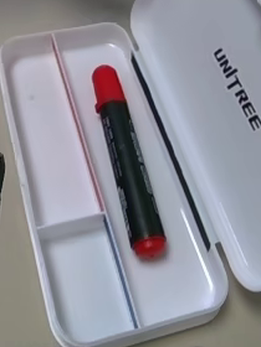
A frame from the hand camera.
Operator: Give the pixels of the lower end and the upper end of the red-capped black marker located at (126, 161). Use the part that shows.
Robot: (153, 258) and (100, 66)
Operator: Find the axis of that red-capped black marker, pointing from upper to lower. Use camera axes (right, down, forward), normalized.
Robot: (0.23, 0.84, -0.48)
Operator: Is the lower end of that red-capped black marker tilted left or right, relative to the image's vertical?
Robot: Right
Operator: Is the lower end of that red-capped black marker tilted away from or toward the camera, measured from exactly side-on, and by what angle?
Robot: Toward by 32 degrees
